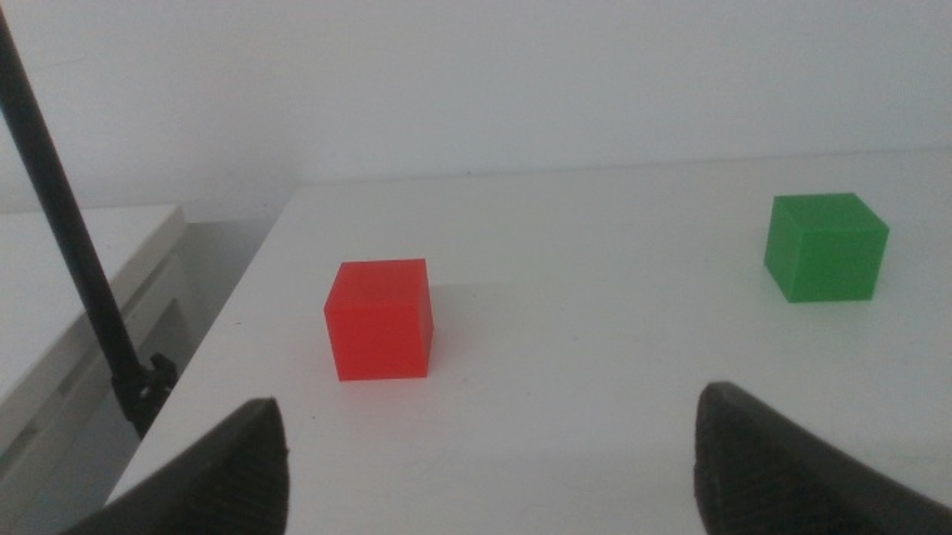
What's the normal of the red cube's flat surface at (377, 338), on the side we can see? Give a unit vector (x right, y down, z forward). x=0.07, y=0.58, z=-0.81
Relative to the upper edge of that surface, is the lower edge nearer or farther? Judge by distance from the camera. Farther.
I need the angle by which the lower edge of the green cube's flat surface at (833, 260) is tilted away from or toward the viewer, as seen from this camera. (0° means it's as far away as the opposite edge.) 31° away.
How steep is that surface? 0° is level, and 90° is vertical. 89°.
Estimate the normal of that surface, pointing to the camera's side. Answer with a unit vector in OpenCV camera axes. x=-0.09, y=0.49, z=-0.87
